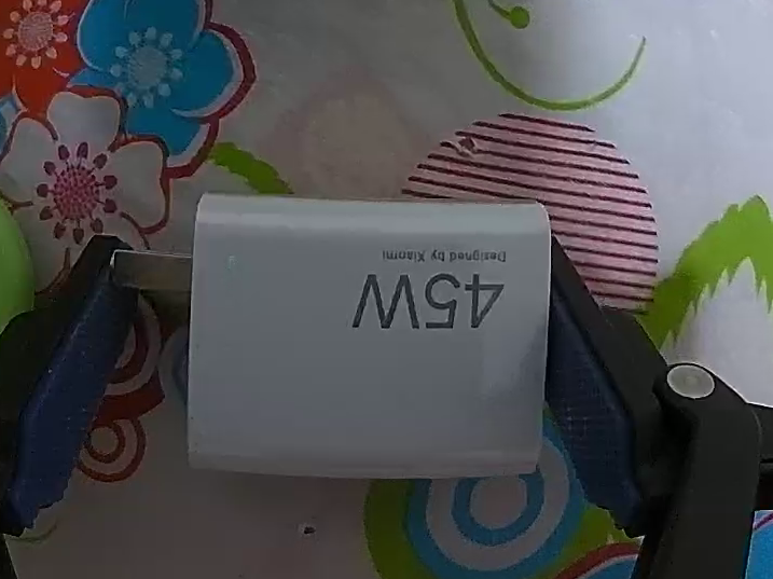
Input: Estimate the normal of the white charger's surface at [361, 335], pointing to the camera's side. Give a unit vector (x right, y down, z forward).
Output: (0.04, 0.08, -1.00)
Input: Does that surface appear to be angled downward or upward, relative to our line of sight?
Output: Downward.
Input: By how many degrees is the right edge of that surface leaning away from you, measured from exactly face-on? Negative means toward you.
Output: 0
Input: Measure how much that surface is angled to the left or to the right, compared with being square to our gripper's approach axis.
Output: To the left by 4 deg.
